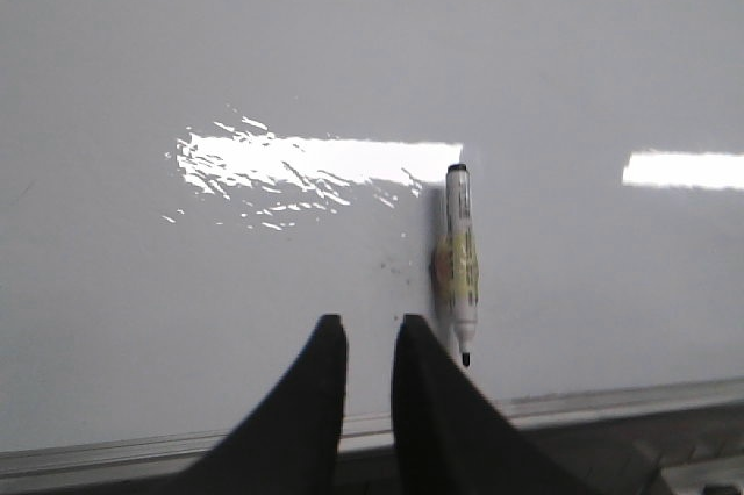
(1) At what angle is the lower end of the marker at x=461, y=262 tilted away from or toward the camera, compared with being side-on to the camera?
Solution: 13 degrees toward
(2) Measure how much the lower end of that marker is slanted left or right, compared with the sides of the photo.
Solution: 3 degrees right
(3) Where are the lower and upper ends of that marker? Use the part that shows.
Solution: x=466, y=366 and x=457, y=164
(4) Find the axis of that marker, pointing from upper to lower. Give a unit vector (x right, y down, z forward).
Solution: x=-0.01, y=0.97, z=-0.25
